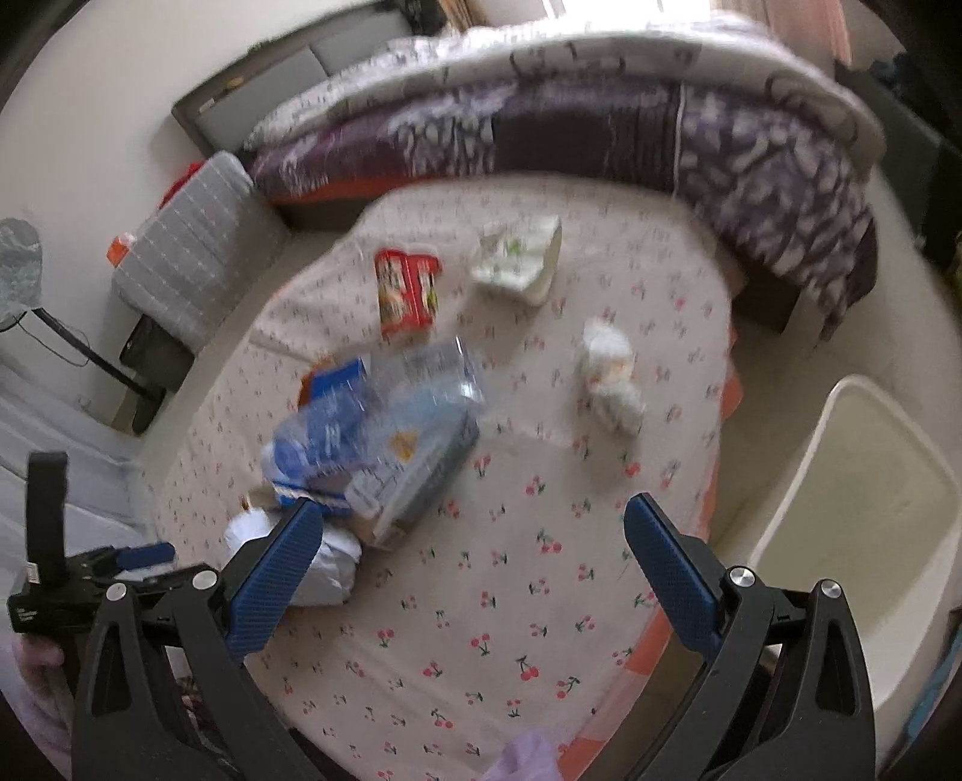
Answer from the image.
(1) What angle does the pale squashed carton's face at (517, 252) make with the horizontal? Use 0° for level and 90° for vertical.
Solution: 11°
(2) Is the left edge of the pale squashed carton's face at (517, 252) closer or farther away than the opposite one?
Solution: Farther away
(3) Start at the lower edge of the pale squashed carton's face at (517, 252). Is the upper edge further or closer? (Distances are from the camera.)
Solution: Further
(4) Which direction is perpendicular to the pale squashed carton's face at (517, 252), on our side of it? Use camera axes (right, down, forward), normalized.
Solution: x=-0.47, y=-0.37, z=-0.80
